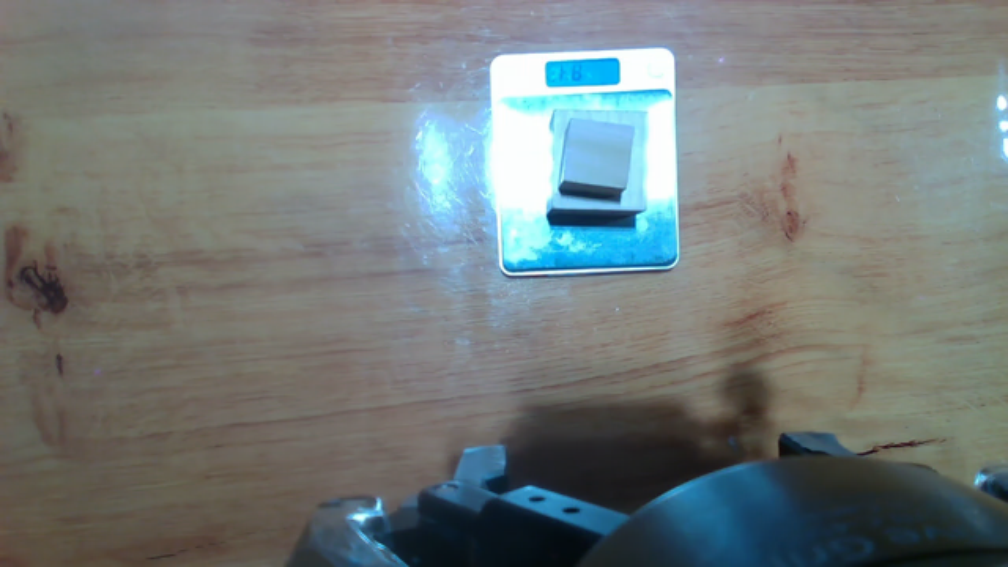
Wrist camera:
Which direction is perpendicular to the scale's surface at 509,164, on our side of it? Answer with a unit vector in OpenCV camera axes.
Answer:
x=-0.04, y=0.01, z=-1.00
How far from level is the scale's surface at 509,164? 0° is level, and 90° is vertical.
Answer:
1°
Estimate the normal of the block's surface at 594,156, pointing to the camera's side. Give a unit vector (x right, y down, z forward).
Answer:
x=-0.03, y=0.05, z=-1.00
